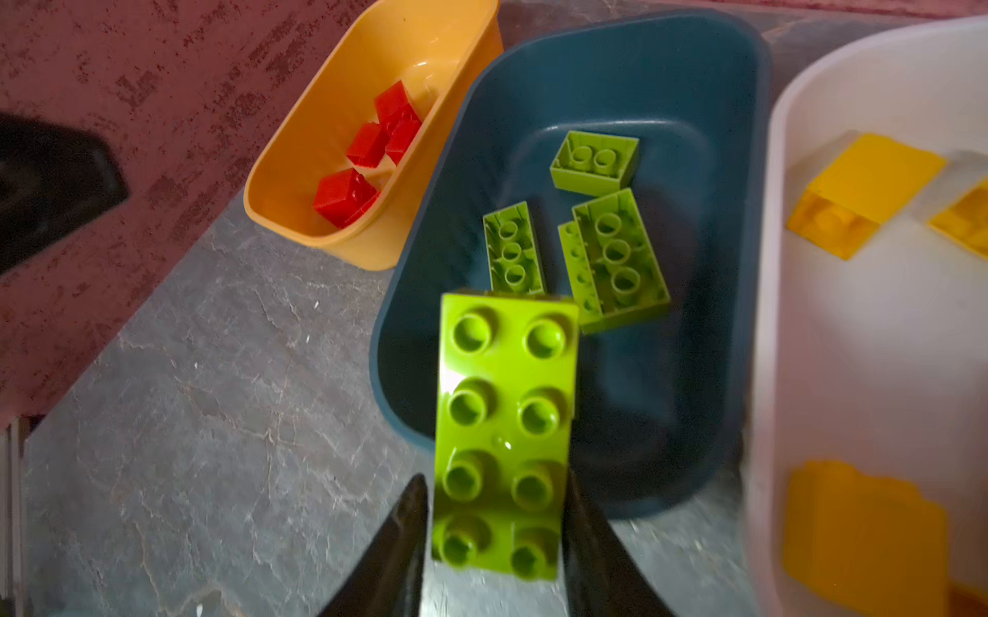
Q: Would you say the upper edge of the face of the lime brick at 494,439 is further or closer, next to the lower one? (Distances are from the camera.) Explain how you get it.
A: Normal (right, down, forward): x=-0.04, y=0.09, z=-1.00
Result: Closer.
